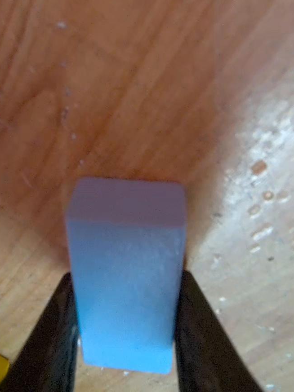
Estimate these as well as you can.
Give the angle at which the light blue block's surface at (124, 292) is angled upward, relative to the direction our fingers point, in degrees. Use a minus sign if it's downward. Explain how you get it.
Normal (right, down, forward): x=-0.06, y=0.65, z=-0.76
Fingers: x=-0.04, y=-0.65, z=0.76
Result: 0
